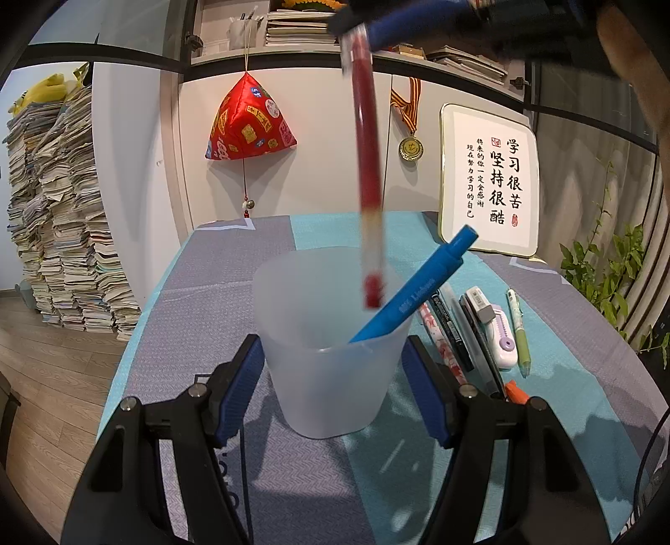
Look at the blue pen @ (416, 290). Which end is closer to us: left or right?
the right end

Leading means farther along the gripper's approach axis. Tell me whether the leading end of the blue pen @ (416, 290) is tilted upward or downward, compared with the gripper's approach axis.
downward

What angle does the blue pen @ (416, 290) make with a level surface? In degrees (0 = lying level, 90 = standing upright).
62°

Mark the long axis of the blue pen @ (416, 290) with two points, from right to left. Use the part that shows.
(474, 230) and (355, 347)

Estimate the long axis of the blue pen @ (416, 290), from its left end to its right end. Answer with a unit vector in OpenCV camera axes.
[0.49, -0.67, -0.56]

